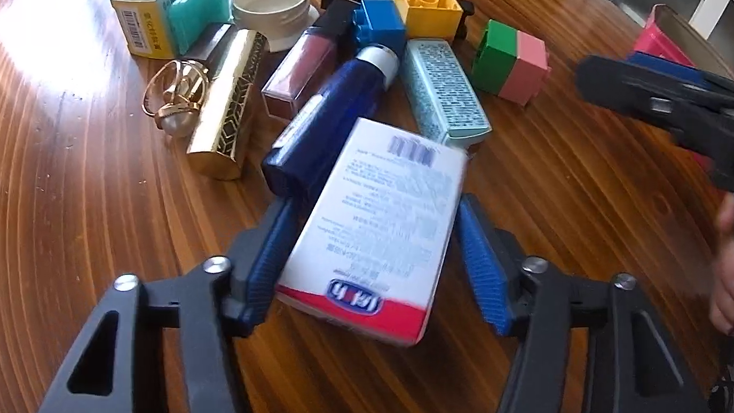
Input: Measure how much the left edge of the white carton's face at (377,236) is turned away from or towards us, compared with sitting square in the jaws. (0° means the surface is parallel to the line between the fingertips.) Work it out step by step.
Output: Normal (right, down, forward): (0.12, -0.41, -0.90)
Line between the fingertips: (1.00, 0.00, 0.00)
Result: Towards us by 7 deg.
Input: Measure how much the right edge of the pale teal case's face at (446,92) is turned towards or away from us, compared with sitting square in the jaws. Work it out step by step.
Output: Normal (right, down, forward): (0.11, -0.40, -0.91)
Line between the fingertips: (1.00, 0.00, 0.00)
Result: Away from us by 6 deg.
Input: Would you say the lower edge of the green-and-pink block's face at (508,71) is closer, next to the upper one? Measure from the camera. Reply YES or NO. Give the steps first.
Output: Normal (right, down, forward): (-0.36, 0.83, -0.43)
Result: NO
